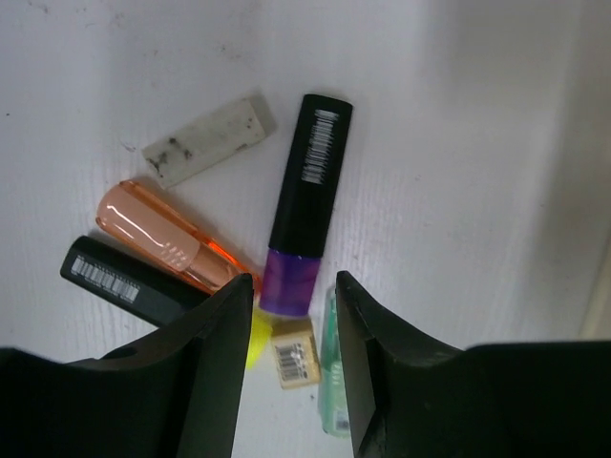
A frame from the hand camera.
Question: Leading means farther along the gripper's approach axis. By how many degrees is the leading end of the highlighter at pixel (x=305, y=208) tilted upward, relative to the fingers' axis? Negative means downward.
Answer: 51

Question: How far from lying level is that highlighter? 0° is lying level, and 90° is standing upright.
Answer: 3°

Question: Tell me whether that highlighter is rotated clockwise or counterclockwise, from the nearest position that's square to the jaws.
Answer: CW

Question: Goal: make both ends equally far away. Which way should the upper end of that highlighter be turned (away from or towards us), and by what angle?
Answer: turn it away from us by 8°

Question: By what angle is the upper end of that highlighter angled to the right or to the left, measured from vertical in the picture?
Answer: right by 11°

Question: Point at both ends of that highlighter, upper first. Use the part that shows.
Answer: (x=327, y=97) and (x=283, y=316)

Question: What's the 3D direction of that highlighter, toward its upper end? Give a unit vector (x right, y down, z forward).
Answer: [0.19, -0.97, -0.18]

